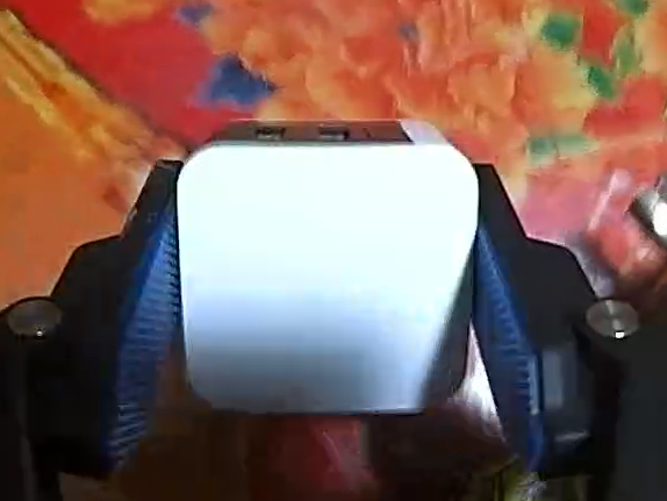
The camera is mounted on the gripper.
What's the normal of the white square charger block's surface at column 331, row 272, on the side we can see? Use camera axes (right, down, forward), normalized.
x=0.11, y=0.22, z=-0.97
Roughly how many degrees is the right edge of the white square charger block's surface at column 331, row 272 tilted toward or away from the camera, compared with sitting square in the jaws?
4 degrees away from the camera
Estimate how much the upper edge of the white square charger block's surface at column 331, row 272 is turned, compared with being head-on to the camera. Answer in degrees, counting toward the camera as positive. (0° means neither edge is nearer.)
14
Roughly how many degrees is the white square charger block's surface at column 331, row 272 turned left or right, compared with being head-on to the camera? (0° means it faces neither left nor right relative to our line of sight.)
6 degrees right
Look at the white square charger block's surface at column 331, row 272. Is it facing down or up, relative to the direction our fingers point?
up
